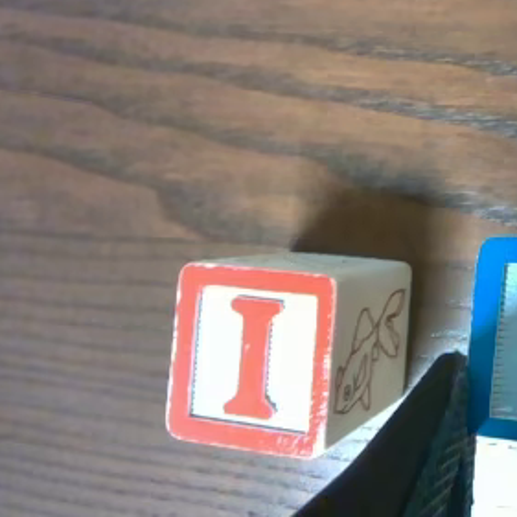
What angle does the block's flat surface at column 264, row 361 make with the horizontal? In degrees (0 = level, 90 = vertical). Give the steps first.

Normal (right, down, forward): x=-0.61, y=0.02, z=-0.79
Up: x=-0.60, y=0.04, z=-0.80
Result: 1°

